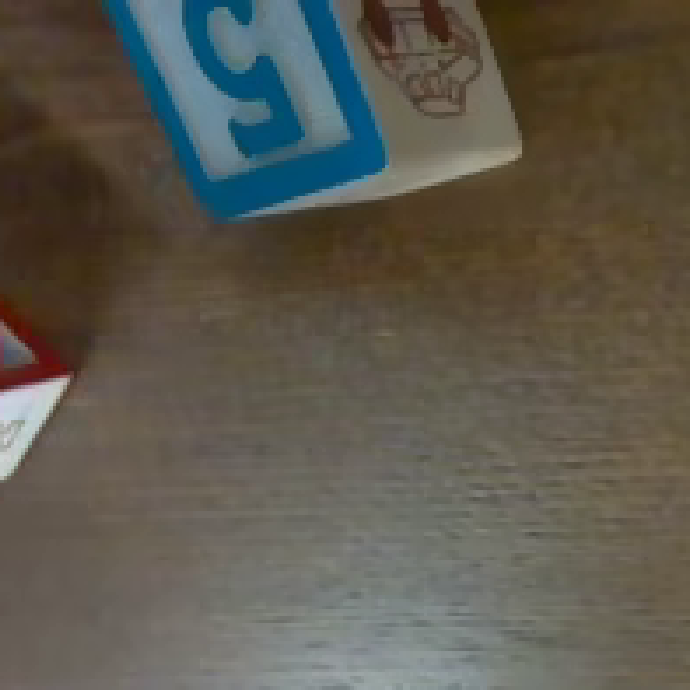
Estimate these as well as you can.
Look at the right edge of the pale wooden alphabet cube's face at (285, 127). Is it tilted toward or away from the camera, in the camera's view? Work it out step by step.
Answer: Normal (right, down, forward): (-0.63, 0.23, -0.74)
Result: Toward.
